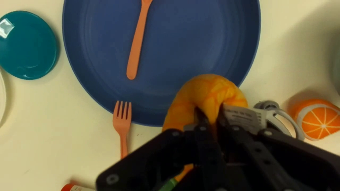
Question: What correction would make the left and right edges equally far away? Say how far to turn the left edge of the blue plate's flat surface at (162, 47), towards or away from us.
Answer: turn it 7 degrees towards us

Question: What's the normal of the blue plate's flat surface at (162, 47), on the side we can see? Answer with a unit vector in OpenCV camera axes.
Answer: [-0.08, 0.13, -0.99]

